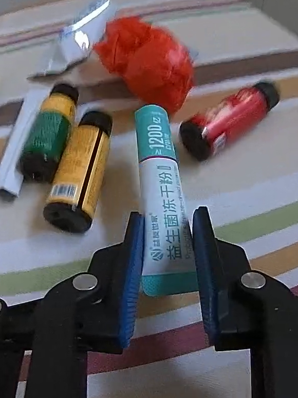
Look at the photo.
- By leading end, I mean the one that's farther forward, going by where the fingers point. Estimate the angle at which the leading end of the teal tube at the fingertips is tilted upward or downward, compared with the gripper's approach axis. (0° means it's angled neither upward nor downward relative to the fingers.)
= 34 degrees up
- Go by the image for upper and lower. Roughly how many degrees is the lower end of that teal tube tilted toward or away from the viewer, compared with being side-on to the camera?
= 34 degrees toward
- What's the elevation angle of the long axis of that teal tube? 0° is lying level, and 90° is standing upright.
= 3 degrees
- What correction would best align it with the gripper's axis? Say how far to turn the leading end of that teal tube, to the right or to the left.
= turn it 7 degrees right
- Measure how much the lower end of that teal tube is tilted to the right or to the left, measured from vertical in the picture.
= 6 degrees right
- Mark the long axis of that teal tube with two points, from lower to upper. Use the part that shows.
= (172, 295) and (152, 104)
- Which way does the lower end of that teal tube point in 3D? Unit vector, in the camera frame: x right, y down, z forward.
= [0.06, 0.86, -0.51]
